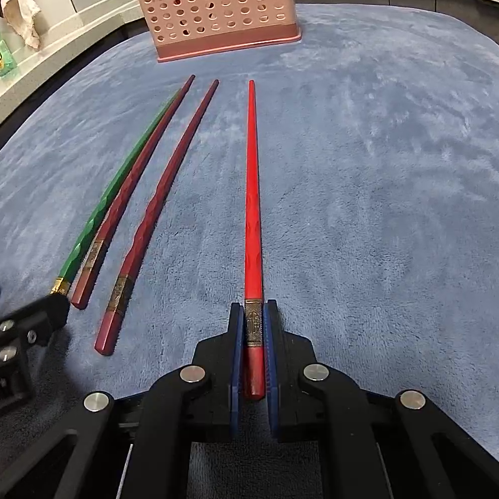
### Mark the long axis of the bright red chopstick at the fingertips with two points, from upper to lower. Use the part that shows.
251,80 and 255,399

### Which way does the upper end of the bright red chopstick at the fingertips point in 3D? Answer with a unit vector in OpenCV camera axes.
(0.00, -0.81, 0.58)

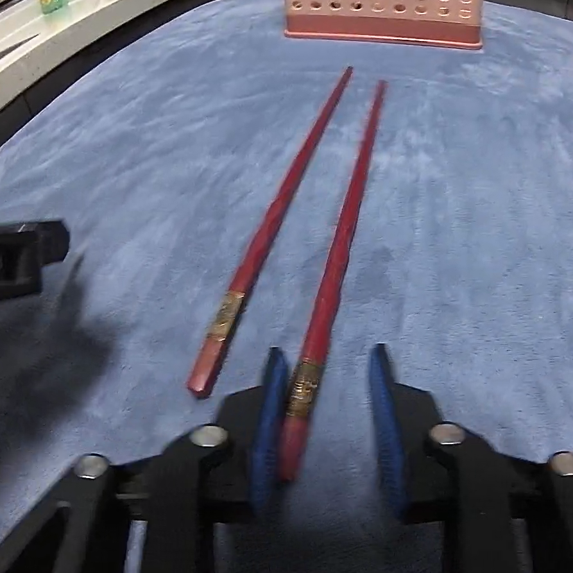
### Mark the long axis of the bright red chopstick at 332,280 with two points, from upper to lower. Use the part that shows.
382,81 and 281,479

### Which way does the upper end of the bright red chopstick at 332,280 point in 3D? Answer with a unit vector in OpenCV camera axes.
(0.27, -0.80, 0.53)

